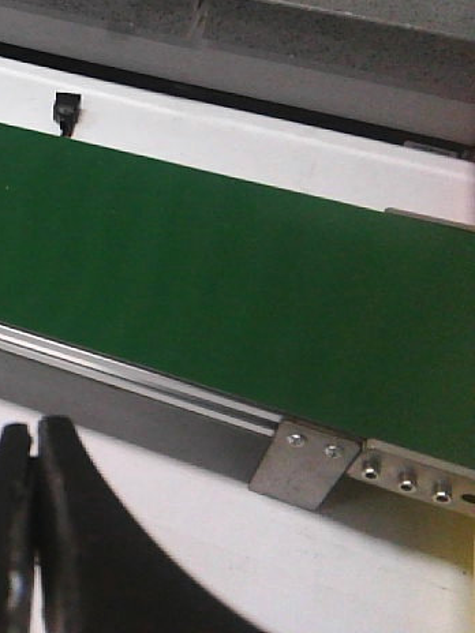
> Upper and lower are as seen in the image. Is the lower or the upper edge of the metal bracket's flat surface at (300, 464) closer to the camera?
Upper.
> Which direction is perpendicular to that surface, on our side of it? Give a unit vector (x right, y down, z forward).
x=-0.19, y=0.72, z=-0.67
